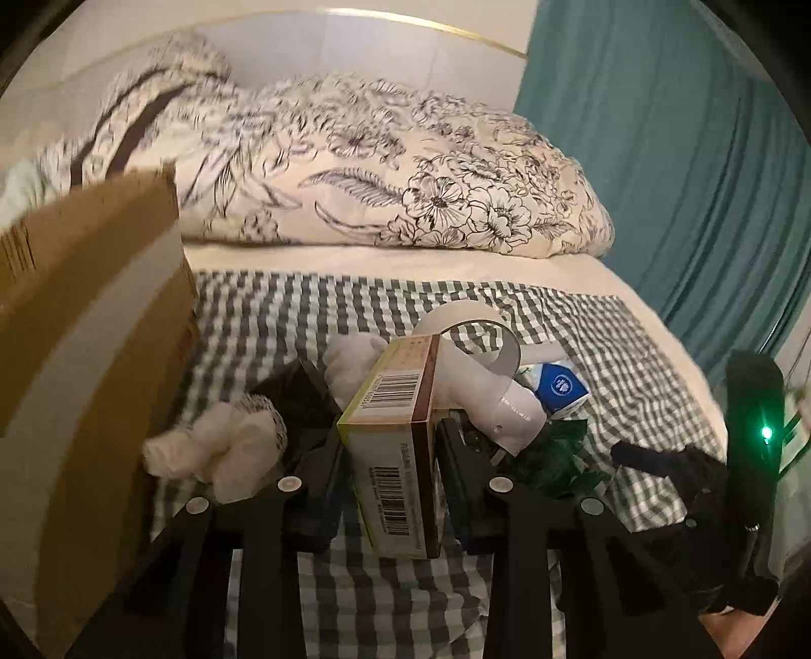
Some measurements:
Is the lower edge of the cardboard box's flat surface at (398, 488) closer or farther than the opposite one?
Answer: farther
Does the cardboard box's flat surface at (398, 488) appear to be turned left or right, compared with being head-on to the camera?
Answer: left
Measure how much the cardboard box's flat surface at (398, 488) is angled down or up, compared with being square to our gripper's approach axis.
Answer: down by 4 degrees
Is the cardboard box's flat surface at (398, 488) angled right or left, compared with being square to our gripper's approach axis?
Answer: left
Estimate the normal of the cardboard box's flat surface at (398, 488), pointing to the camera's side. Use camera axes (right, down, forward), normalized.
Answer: x=-0.11, y=0.27, z=-0.96
